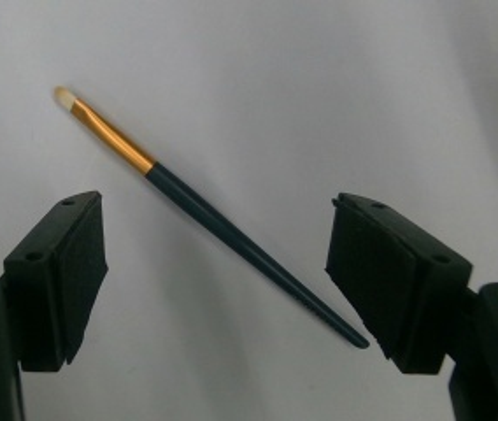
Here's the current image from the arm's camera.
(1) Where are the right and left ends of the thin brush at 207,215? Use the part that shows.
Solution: 367,347 and 55,90
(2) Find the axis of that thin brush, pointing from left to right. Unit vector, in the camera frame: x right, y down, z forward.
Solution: [0.73, 0.63, 0.26]
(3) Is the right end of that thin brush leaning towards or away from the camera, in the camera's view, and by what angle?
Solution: 14° away.
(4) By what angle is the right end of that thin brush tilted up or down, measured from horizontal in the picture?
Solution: 39° down.
